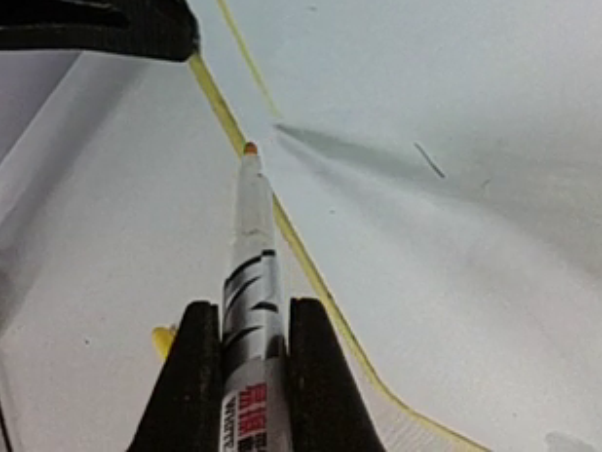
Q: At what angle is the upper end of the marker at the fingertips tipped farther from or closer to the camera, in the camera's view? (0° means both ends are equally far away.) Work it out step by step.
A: Ends: upper column 255, row 143; lower column 252, row 451
Axis, lower to upper (right, down, forward): x=-0.05, y=-0.59, z=0.80
Result: 51° farther
